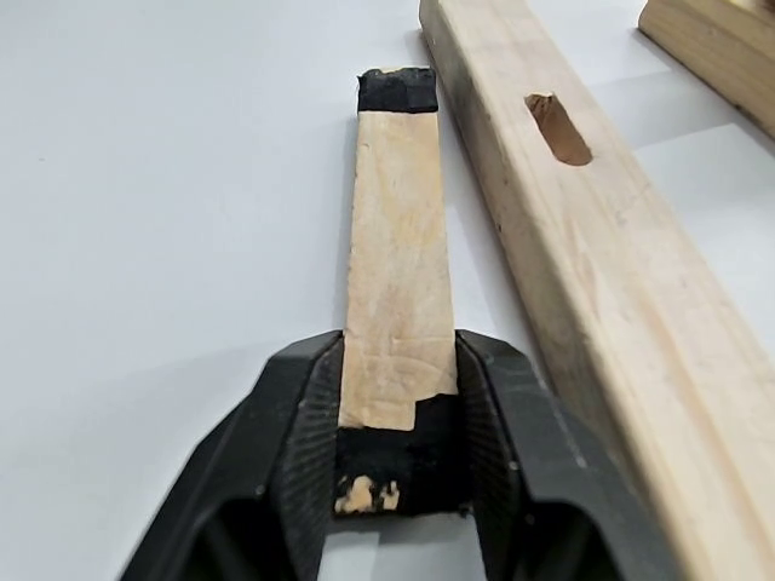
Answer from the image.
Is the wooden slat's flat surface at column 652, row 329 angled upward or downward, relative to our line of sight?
Up

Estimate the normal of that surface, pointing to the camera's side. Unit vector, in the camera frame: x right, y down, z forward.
x=0.00, y=-0.57, z=-0.82

